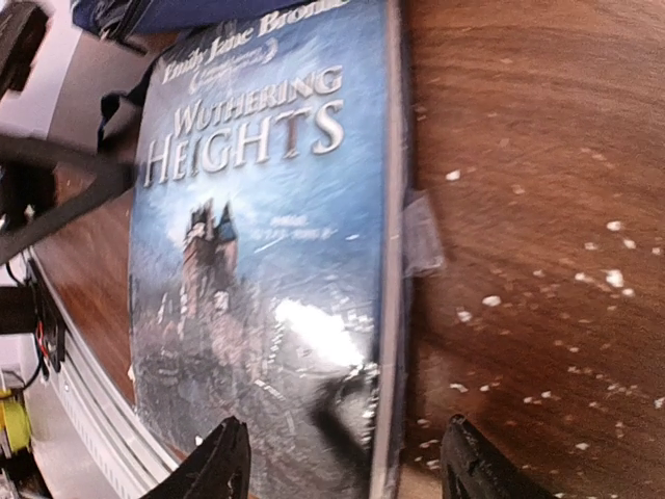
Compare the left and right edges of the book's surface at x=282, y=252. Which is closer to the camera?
The right edge.

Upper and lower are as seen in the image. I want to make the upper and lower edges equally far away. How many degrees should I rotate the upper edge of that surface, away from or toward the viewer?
Turn it toward the viewer by 2 degrees.

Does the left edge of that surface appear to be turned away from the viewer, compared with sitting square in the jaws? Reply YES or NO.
YES

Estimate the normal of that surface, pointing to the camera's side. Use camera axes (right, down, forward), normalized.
[-0.50, -0.03, -0.86]

